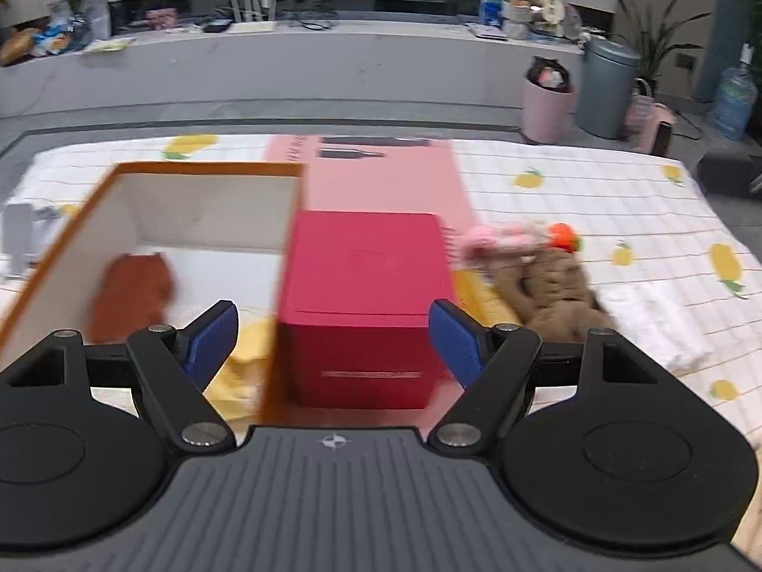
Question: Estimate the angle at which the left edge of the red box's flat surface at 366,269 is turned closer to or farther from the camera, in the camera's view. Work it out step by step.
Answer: Normal (right, down, forward): (0.06, -0.68, -0.73)
Result: 3° closer.

